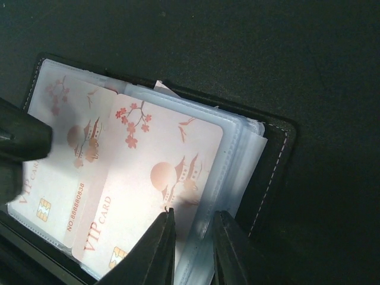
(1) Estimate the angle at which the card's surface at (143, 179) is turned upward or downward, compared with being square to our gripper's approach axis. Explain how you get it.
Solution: Normal (right, down, forward): [-0.38, -0.04, -0.92]
Fingers: [0.01, -0.43, 0.90]
Result: up by 28 degrees
